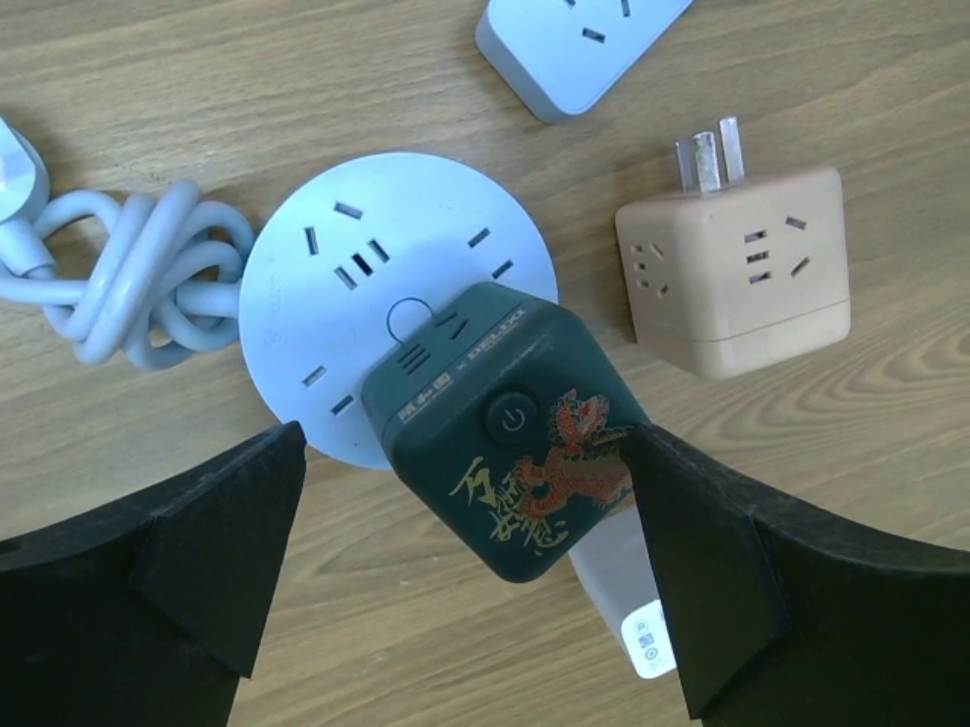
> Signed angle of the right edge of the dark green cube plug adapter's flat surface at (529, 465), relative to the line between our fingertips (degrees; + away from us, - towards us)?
15
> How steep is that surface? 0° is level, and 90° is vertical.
2 degrees
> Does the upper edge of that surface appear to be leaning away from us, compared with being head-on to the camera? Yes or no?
no
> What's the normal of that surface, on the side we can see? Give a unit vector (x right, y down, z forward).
[0.25, 0.23, -0.94]
